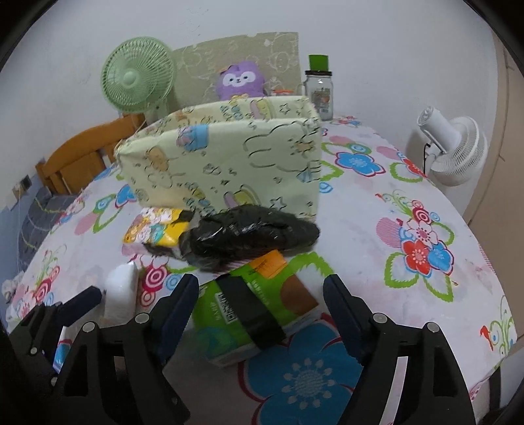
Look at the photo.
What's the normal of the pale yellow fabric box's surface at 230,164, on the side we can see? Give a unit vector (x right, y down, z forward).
[-0.12, 0.65, -0.75]
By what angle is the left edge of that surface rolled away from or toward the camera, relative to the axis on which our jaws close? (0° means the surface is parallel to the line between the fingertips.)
away by 7°
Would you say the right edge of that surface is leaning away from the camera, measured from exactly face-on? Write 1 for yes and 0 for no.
0
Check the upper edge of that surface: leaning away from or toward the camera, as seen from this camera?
toward
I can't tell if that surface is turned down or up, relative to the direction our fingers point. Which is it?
down
